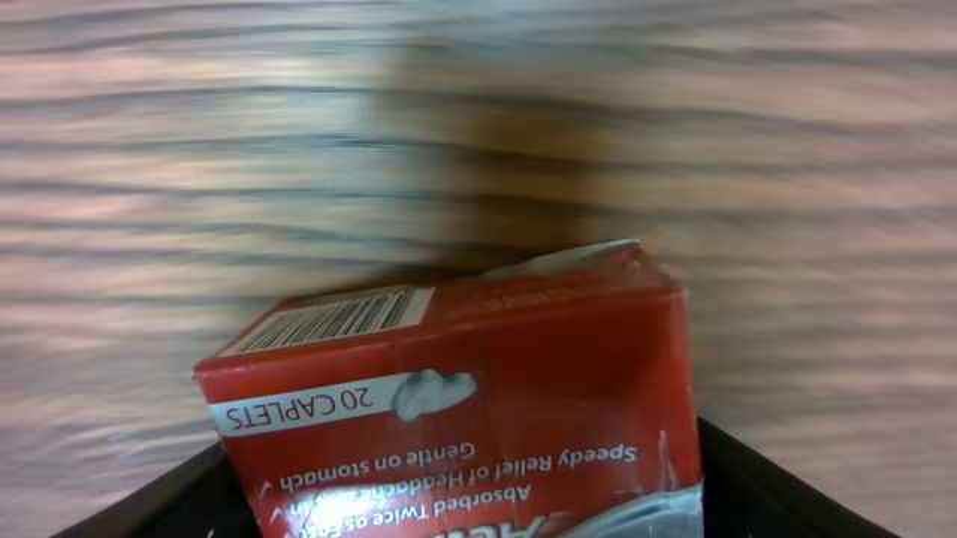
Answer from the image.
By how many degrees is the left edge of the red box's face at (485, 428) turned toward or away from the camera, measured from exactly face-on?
1° toward the camera.
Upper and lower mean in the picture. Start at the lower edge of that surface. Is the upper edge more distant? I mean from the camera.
No.
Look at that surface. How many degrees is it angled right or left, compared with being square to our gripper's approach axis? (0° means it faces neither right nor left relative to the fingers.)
0°.
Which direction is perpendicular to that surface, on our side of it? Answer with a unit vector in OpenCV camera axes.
[0.00, 0.20, -0.98]
